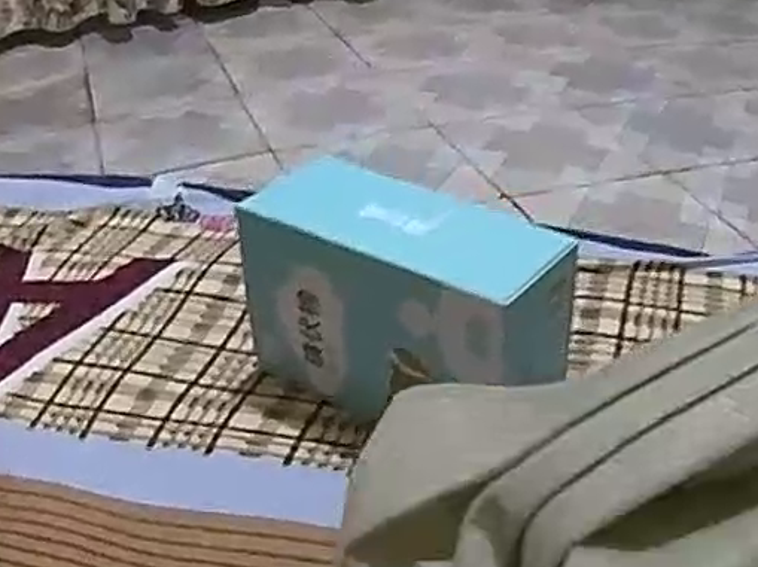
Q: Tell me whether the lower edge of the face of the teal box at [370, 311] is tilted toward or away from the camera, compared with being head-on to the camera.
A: Away
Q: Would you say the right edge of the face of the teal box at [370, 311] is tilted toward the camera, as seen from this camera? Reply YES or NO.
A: YES
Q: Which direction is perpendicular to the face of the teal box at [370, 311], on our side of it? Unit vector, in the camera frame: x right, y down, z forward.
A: x=-0.61, y=0.42, z=-0.67
